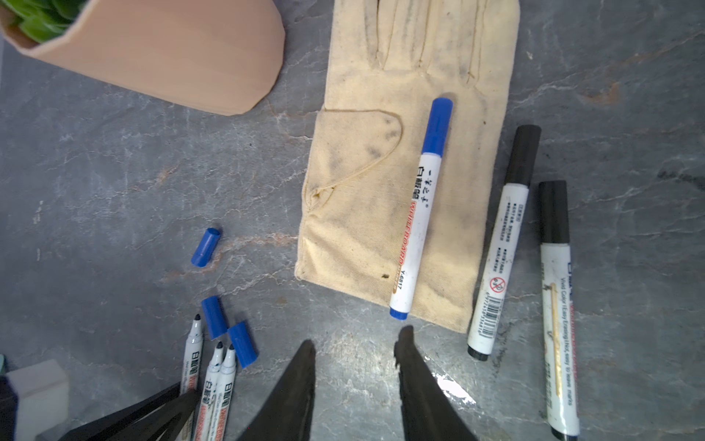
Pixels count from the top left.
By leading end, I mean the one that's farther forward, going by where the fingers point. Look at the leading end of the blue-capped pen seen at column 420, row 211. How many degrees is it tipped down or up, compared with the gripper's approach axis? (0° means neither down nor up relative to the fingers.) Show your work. Ends: upper column 443, row 97; lower column 398, row 319
Axis, lower to upper (right, down, forward): [0.21, -0.98, -0.04]
Fingers: [0.00, -0.48, 0.88]
Result: up by 64 degrees
